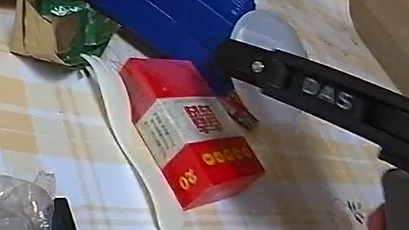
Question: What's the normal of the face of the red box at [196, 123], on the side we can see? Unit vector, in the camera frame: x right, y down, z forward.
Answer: x=0.59, y=-0.64, z=-0.49

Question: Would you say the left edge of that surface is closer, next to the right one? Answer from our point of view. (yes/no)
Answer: yes

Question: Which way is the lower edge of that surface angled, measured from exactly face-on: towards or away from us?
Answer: towards us

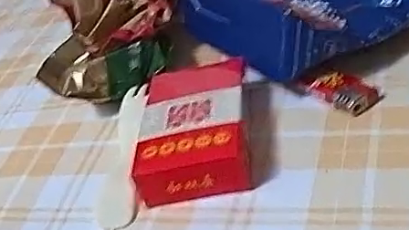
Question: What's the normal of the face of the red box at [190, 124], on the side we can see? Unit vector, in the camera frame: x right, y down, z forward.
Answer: x=-0.28, y=-0.77, z=-0.57

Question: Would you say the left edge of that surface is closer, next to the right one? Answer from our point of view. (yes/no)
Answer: no

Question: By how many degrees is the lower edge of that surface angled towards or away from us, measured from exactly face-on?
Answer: 53° towards us

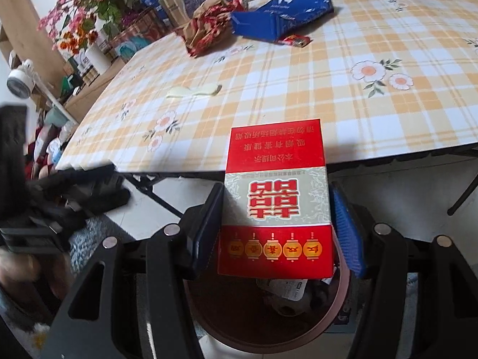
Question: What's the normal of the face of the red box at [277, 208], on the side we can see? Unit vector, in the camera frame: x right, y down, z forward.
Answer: x=-0.31, y=-0.37, z=-0.87

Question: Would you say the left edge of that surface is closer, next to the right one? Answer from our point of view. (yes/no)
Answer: no

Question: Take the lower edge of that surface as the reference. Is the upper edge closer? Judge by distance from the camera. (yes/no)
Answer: no

